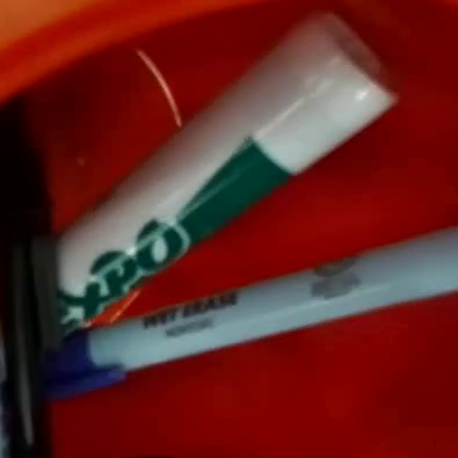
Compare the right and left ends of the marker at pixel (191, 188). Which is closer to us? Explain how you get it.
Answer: Ends: right (368, 49); left (43, 304)
Axis, left to right (right, down, forward): [0.78, -0.59, -0.18]
Result: the right end
